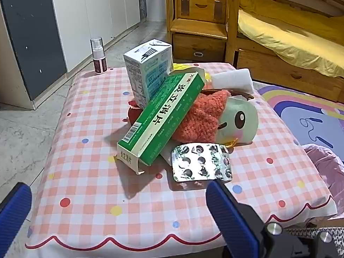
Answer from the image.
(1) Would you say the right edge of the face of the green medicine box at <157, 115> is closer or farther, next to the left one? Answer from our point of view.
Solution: Closer
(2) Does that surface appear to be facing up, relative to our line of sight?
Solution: Yep
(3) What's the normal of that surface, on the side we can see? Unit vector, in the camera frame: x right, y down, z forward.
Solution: x=-0.58, y=-0.57, z=-0.58
